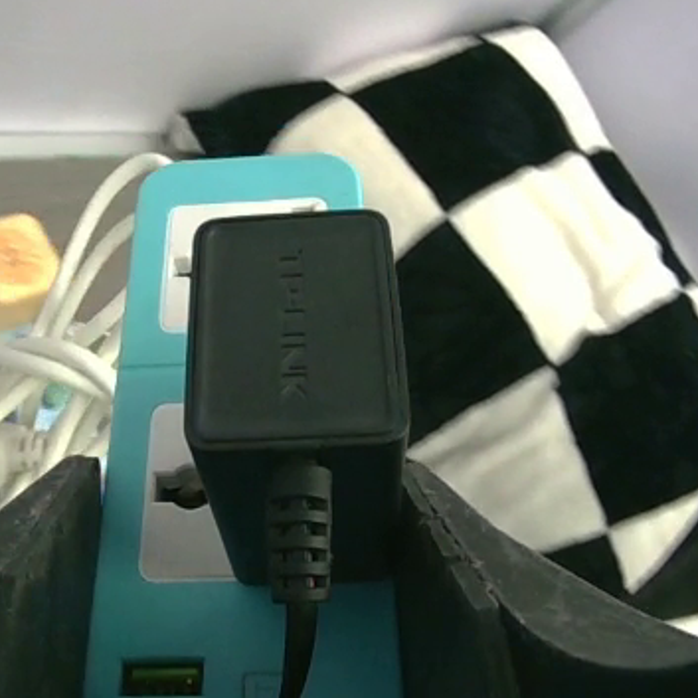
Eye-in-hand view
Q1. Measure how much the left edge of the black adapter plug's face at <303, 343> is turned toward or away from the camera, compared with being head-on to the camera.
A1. 3° away.

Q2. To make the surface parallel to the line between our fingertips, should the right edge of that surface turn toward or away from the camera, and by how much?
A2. Turn it 6° away from the camera.

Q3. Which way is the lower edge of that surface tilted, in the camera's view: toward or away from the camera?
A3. Toward.

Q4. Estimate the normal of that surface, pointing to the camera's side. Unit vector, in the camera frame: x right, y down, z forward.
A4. [0.00, -0.48, -0.87]

